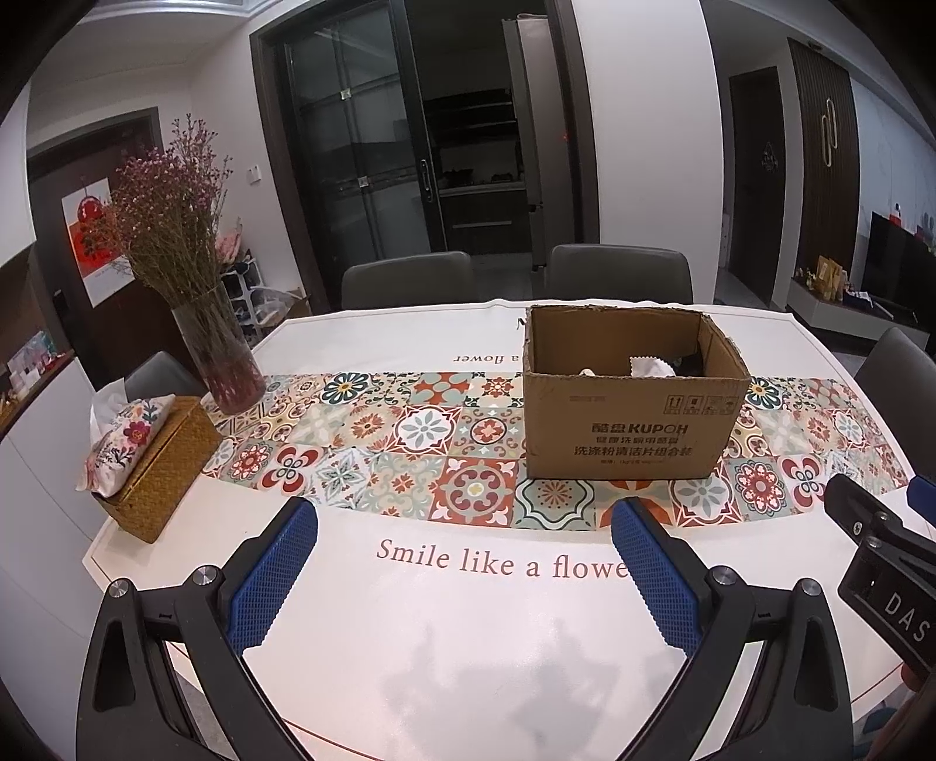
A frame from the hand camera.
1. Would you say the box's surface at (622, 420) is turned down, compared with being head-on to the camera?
yes
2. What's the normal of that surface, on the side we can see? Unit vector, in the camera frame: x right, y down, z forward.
x=-0.19, y=0.60, z=-0.78
